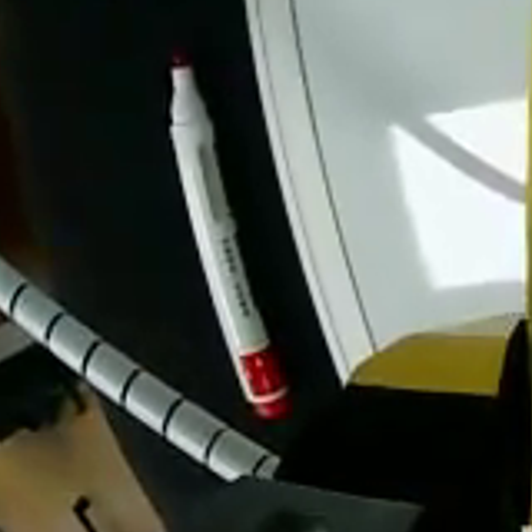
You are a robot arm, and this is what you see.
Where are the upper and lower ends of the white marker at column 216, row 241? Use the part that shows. column 177, row 58 and column 276, row 417
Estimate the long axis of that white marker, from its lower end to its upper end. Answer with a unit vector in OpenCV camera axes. x=-0.24, y=-0.93, z=-0.27
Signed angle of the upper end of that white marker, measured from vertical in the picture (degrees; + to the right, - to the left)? -16
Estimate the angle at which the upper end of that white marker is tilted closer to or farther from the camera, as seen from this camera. 14° closer
